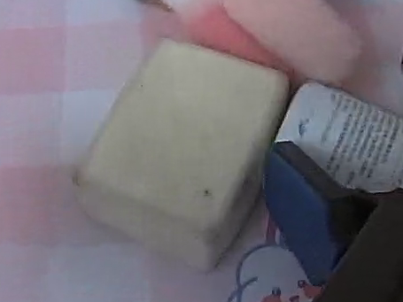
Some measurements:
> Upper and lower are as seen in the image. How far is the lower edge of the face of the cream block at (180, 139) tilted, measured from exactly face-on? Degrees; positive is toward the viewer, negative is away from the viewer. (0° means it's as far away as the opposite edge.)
26
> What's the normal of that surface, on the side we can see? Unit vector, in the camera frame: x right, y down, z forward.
x=0.00, y=-0.42, z=-0.91
